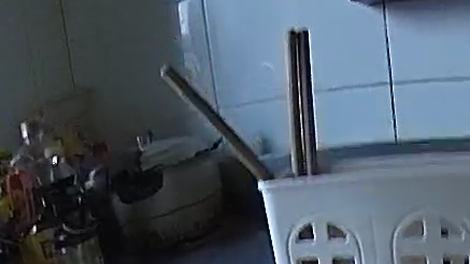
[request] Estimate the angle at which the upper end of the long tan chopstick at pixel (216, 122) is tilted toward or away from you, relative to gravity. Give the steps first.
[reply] Ends: upper (162, 66); lower (269, 180)
Axis, lower to upper (right, down, forward): (-0.65, -0.76, -0.09)
Up: (-0.18, -0.98, -0.02)
Result: 4° toward me
